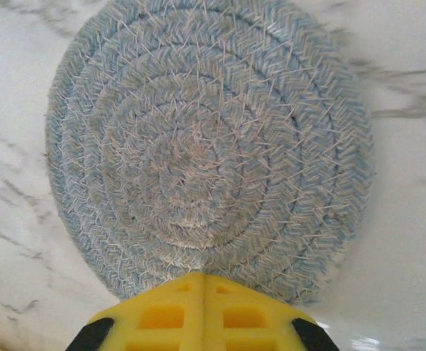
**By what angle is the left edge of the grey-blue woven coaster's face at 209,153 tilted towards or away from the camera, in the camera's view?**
17° away

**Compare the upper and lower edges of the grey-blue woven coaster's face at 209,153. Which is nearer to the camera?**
upper

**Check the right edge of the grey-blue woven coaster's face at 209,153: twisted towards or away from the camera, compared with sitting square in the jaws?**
towards

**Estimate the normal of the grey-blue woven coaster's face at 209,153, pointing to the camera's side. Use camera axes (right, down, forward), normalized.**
[-0.28, 0.23, -0.93]

